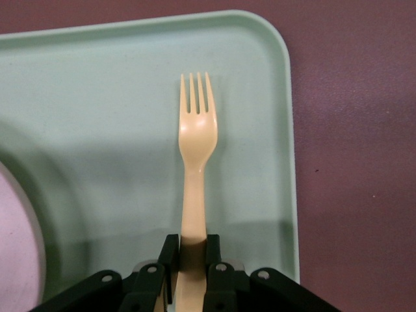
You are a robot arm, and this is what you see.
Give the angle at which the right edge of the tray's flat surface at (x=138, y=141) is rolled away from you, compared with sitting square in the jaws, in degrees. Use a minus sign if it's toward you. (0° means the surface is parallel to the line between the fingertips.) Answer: -5
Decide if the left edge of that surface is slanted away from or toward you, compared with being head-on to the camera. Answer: away
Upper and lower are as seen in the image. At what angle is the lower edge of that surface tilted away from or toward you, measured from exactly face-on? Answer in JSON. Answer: {"direction": "away", "degrees": 2}
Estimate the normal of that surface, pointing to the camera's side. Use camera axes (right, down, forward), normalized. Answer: [-0.08, 0.08, -0.99]
